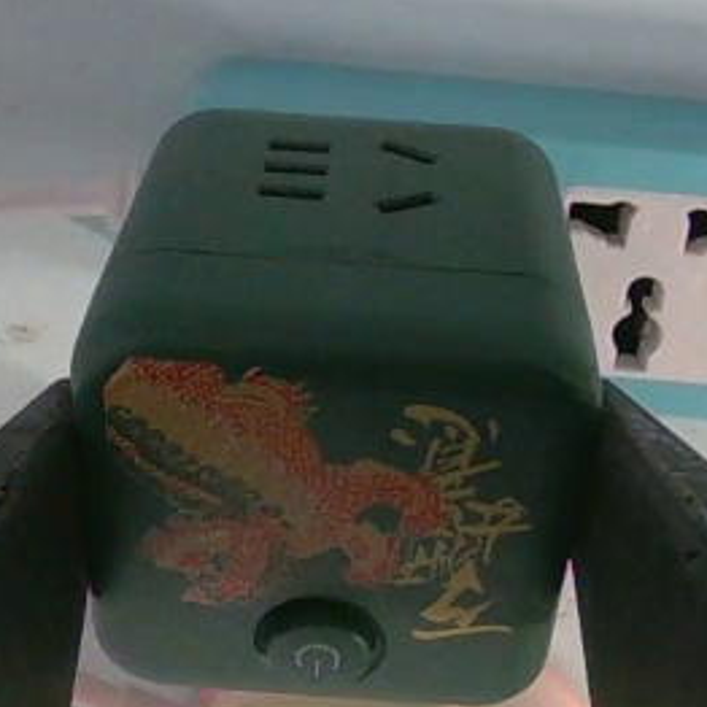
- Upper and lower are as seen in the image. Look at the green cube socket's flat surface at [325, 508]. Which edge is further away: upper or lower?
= lower
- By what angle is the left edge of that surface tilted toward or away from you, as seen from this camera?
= away by 5 degrees
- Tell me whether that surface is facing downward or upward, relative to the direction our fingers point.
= up
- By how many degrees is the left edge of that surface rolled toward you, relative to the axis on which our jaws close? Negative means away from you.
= -3
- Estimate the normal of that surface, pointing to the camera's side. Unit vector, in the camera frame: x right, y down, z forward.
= (-0.05, 0.54, -0.84)
